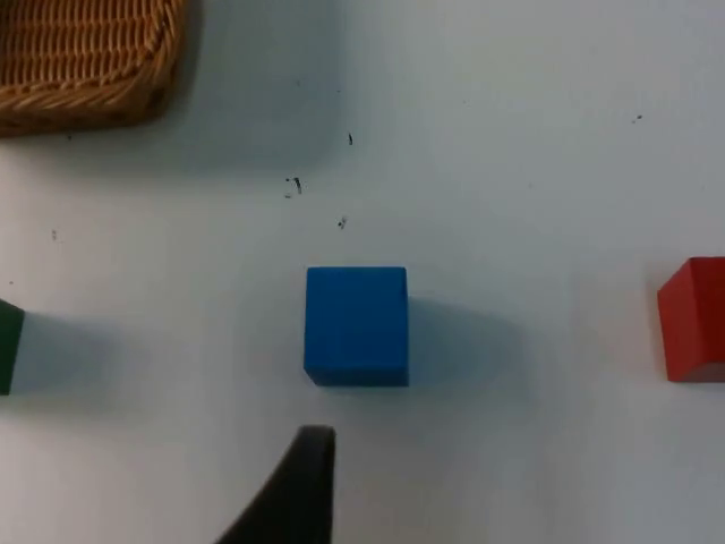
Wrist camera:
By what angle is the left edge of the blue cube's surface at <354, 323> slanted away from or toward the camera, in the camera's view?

7° away from the camera

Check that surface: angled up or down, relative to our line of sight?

up

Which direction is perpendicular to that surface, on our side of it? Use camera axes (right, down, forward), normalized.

(-0.11, -0.35, -0.93)

